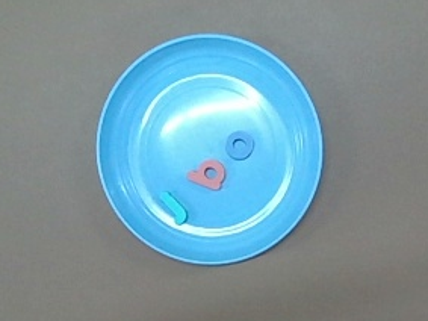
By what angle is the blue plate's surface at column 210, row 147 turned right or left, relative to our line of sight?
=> 3° left.
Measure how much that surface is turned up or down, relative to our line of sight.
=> 2° up.
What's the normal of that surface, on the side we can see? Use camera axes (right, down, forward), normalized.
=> [-0.05, -0.01, -1.00]
